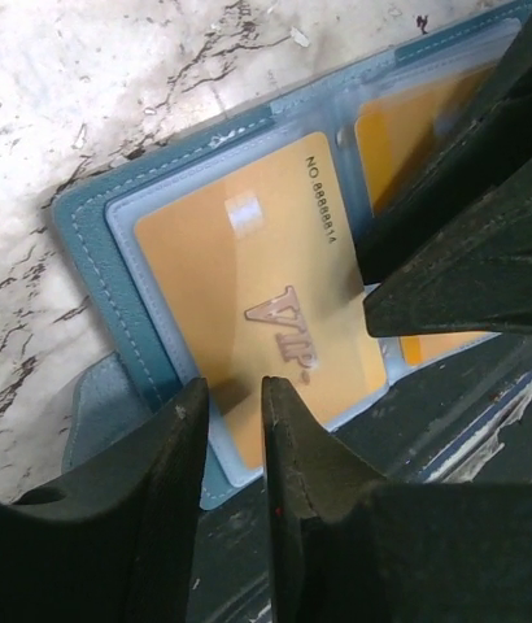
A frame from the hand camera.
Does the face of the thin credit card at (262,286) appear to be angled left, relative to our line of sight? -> nope
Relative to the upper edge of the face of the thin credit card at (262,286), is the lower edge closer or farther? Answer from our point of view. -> farther
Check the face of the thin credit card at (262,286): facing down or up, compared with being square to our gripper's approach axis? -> up
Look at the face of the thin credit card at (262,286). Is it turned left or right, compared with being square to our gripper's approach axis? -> right
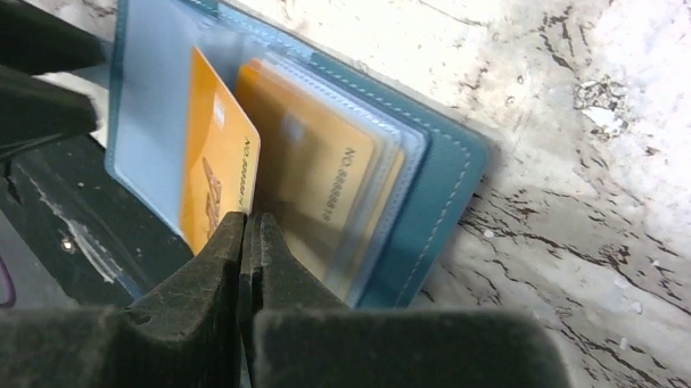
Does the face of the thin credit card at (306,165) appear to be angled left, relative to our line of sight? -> yep
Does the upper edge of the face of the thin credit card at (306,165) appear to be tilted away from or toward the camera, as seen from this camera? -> toward the camera
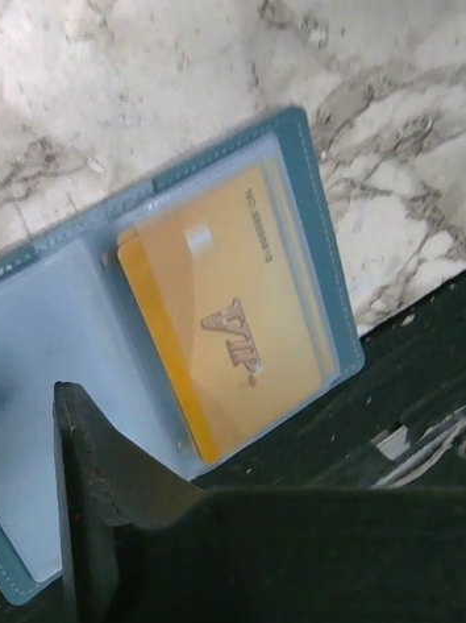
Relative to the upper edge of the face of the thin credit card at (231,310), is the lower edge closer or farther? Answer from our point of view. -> farther
